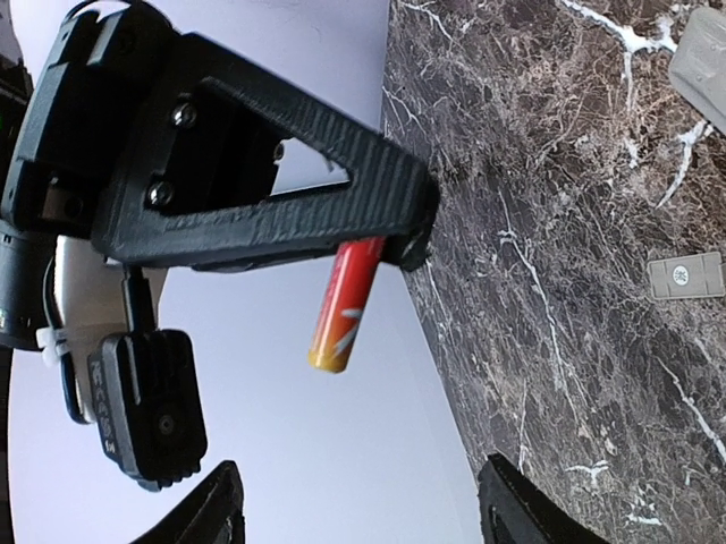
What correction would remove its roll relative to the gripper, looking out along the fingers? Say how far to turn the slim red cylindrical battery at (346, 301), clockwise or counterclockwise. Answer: turn it counterclockwise by 19 deg
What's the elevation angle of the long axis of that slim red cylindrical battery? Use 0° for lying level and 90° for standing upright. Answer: 28 deg
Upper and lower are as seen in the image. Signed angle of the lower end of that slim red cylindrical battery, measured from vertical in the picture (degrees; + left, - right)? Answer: 17
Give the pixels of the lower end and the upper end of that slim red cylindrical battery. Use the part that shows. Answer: (324, 370) and (367, 232)
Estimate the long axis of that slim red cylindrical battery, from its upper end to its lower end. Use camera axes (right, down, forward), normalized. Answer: (-0.30, 0.95, 0.06)
